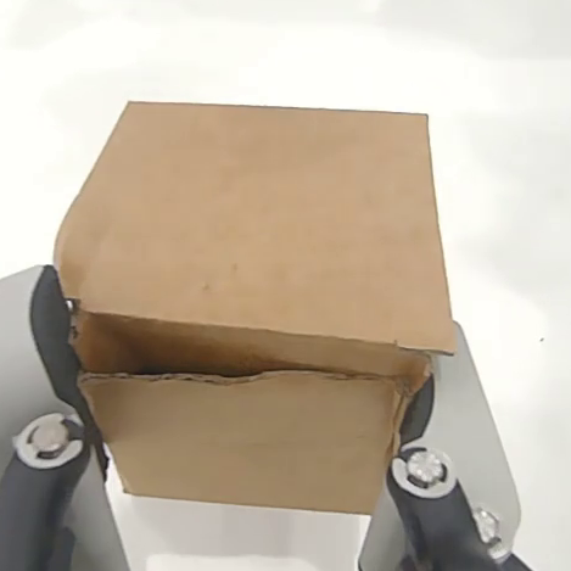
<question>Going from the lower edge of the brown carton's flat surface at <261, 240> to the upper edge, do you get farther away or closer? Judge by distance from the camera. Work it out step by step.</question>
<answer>Normal (right, down, forward): [0.03, -0.68, -0.73]
Result: Farther away</answer>
